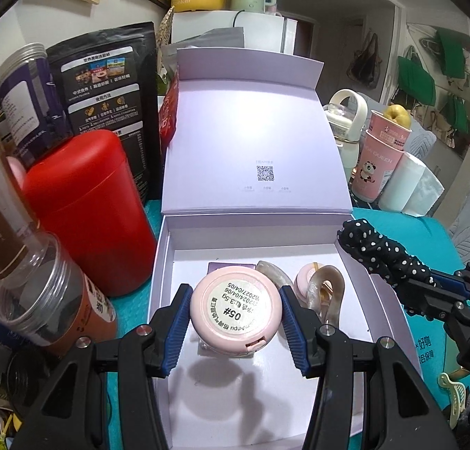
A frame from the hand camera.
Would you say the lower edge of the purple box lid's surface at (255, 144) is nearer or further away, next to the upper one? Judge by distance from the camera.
Nearer.

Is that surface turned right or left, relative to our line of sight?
Right.

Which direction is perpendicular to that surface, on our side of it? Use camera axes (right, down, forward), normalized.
x=0.11, y=-0.26, z=-0.96

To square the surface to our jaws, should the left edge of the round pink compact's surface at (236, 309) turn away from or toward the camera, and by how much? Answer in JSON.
{"turn": "away", "degrees": 1}

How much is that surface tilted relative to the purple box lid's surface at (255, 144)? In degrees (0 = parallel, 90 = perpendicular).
25°.

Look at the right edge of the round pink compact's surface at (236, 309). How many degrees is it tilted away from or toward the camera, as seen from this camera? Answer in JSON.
{"direction": "away", "degrees": 3}

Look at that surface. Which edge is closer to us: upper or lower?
Lower.

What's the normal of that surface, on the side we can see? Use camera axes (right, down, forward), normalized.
x=0.05, y=-0.64, z=-0.76

